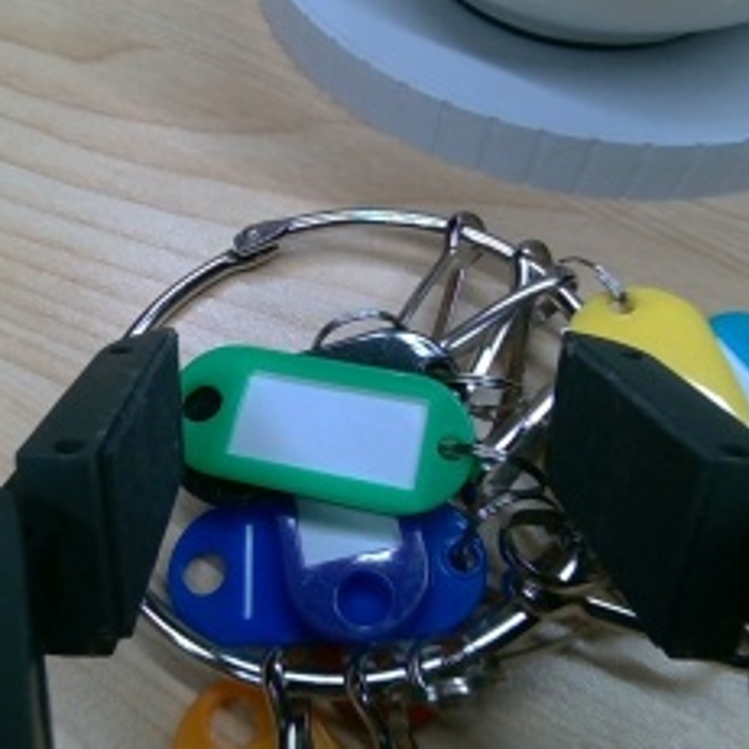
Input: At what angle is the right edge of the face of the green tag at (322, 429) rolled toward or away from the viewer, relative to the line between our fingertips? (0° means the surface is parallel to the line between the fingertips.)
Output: toward by 6°
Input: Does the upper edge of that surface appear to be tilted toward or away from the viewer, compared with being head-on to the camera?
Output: away
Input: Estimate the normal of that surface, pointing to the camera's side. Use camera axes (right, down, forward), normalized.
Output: x=-0.02, y=-0.40, z=-0.91
